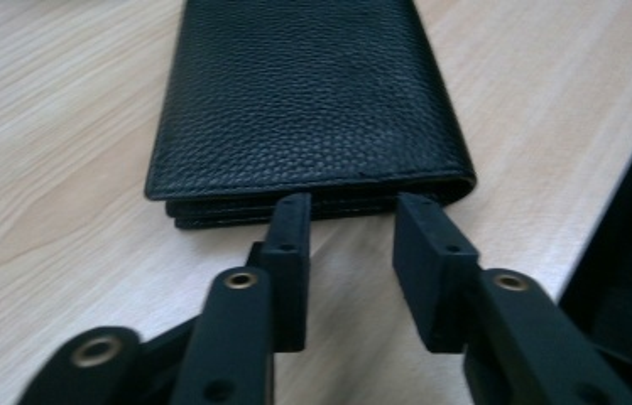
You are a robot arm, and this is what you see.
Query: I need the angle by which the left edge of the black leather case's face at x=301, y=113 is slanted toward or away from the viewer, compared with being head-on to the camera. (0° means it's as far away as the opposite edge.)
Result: 5° away from the viewer
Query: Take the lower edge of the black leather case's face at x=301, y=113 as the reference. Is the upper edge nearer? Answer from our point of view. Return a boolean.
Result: false
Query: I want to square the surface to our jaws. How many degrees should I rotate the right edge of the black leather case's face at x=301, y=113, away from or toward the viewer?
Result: turn it 1° away from the viewer
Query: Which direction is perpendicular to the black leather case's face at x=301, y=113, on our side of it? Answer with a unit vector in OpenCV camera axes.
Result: x=-0.03, y=-0.50, z=-0.87
